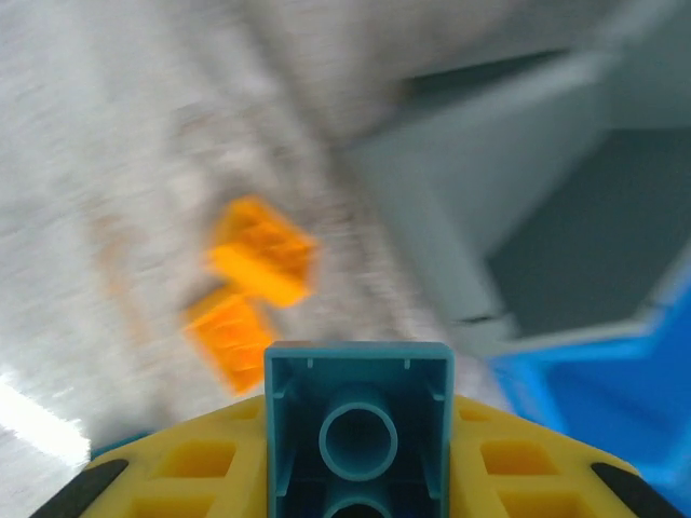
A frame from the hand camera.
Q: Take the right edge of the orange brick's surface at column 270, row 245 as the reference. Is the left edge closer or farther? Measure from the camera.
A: closer
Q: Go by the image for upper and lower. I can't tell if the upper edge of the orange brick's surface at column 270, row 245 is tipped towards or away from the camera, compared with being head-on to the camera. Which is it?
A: away
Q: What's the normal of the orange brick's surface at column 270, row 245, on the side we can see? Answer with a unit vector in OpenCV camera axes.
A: (0.72, -0.36, -0.60)
